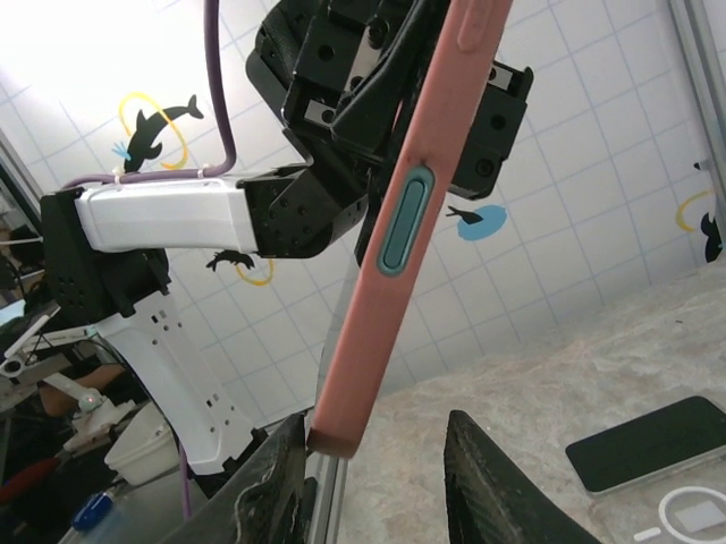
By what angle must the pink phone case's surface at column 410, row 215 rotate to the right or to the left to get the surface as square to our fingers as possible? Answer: 0°.
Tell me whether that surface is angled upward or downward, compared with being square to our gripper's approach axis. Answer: Up.
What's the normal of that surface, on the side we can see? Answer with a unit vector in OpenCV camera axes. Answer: (-0.03, 0.14, -0.99)
